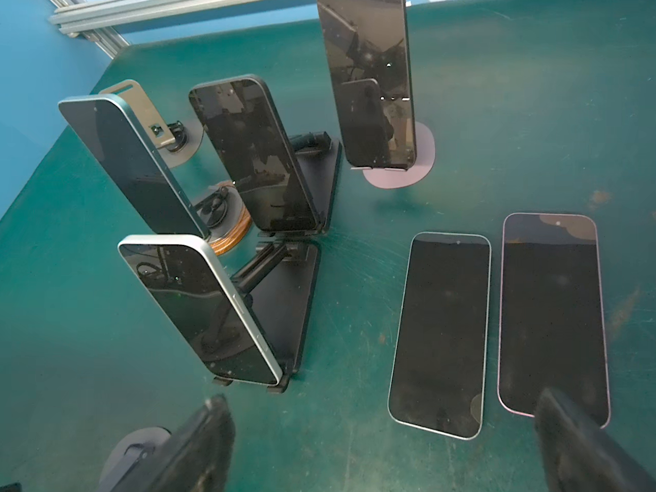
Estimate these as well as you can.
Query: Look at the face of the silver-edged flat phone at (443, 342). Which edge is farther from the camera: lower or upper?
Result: upper
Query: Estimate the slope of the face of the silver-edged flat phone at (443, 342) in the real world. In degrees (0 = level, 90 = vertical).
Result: 1 degree
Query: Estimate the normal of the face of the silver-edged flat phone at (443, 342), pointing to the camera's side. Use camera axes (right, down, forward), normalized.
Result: (-0.41, -0.39, -0.83)
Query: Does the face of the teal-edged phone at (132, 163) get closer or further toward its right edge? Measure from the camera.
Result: closer
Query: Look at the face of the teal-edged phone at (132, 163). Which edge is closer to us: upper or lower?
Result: upper
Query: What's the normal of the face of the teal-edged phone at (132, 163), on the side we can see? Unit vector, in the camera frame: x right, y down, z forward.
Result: (-0.35, 0.70, -0.62)
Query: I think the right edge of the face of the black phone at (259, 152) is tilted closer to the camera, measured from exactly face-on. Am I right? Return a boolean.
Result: true
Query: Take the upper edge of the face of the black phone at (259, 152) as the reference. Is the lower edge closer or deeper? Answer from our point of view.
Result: deeper
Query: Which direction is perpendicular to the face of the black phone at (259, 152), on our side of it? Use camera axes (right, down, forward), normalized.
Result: (-0.25, 0.70, -0.67)
